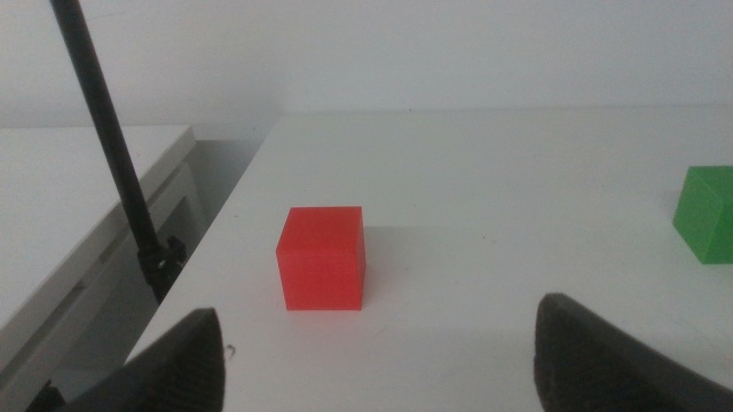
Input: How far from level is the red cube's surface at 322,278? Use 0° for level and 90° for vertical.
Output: 90°
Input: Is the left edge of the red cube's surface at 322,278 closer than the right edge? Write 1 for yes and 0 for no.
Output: 0
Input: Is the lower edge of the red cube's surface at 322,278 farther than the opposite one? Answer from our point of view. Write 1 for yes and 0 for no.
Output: 1
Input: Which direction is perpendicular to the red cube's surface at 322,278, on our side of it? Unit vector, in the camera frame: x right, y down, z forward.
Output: (-0.08, 0.52, -0.85)
